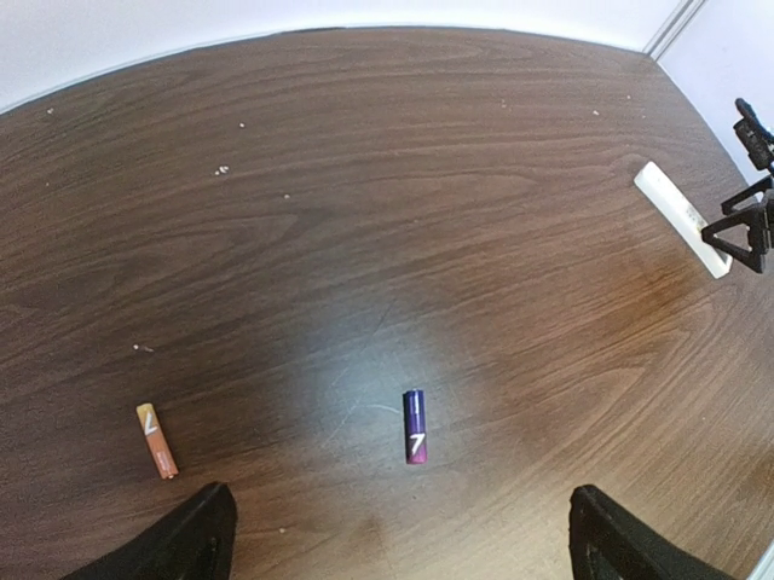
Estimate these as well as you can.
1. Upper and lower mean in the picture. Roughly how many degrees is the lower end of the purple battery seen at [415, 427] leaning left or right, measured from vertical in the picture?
Right by 3°
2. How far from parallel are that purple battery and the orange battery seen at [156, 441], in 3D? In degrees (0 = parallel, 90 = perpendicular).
26°
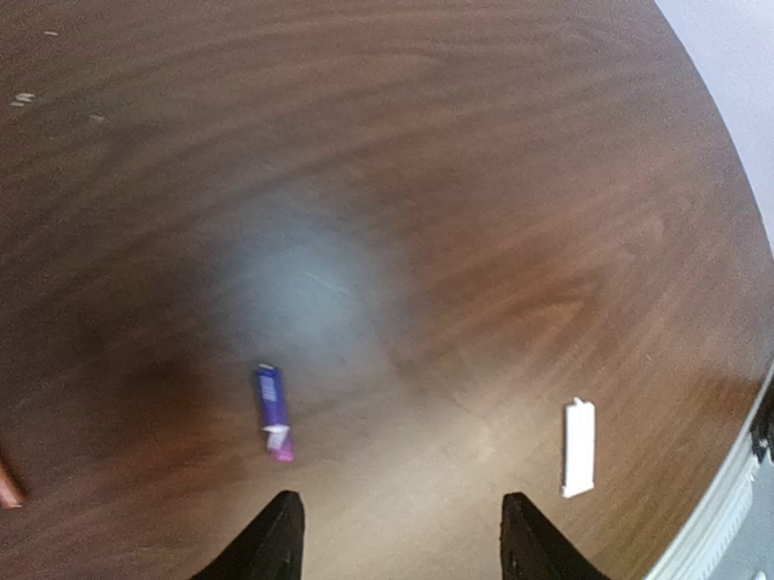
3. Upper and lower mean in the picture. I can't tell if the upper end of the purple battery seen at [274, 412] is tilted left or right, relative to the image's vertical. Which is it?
Left
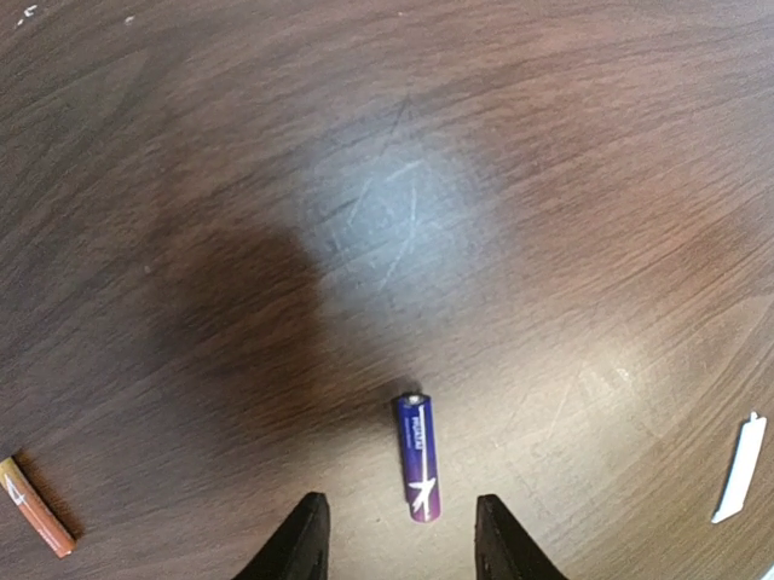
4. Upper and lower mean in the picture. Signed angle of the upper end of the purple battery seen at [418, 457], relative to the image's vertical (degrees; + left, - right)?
5
